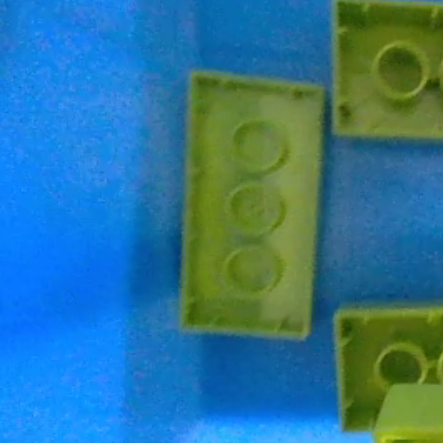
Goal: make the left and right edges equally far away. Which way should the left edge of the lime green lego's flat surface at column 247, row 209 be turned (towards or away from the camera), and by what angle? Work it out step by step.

Normal (right, down, forward): [-0.15, 0.01, -0.99]
Result: Turn it towards the camera by 7°.

